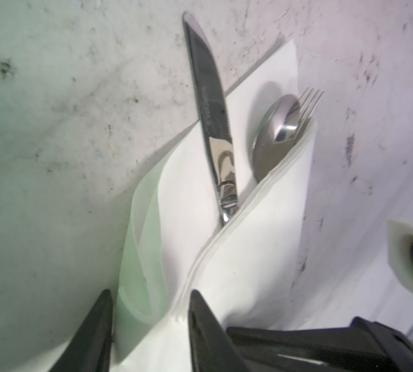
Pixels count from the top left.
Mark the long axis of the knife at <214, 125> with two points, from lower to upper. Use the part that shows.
<233, 223> and <191, 10>

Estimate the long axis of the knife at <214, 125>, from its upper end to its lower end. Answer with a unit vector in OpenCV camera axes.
(0.21, 0.94, 0.28)

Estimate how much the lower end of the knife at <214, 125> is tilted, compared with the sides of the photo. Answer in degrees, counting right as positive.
11

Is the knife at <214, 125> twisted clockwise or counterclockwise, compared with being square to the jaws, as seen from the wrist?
Counterclockwise

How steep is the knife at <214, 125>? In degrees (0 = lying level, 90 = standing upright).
3 deg

